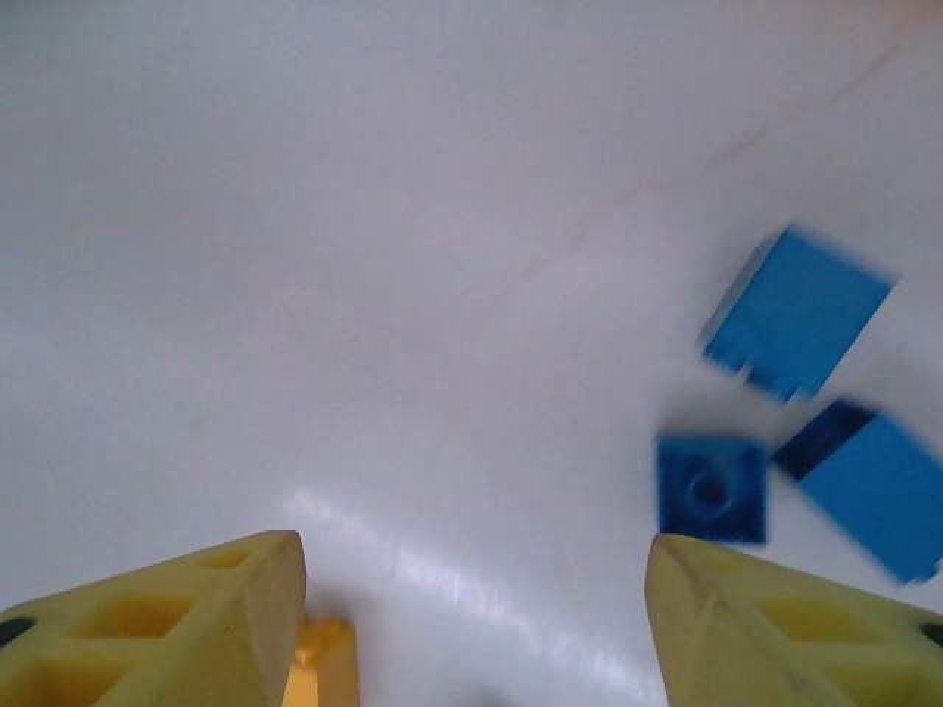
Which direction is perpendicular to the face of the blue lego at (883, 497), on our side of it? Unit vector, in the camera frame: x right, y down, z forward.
[-0.24, 0.06, -0.97]
